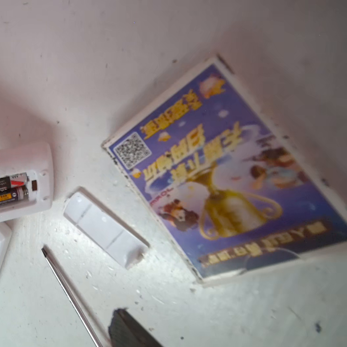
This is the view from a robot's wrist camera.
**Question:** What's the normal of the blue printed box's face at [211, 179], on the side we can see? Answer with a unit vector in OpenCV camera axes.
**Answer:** (-0.05, 0.22, -0.97)

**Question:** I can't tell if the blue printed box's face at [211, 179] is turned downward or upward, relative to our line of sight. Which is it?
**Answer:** Downward.

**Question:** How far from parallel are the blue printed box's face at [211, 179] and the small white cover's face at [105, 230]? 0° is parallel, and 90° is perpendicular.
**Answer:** 1 degree.

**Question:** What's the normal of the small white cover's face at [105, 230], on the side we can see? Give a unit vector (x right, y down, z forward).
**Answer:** (-0.06, 0.23, -0.97)

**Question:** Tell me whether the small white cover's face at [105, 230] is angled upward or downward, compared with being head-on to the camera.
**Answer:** Downward.

